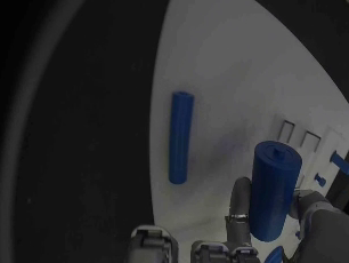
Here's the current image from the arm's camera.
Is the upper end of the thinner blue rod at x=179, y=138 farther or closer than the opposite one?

closer

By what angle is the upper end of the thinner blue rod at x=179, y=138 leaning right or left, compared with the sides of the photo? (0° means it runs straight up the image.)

right by 3 degrees

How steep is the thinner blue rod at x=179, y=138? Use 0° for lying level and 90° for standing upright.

0 degrees

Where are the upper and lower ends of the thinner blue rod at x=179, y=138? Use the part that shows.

x=183, y=91 and x=177, y=184

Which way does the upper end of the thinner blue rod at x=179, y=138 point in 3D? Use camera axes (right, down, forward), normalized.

(0.04, -0.97, -0.25)

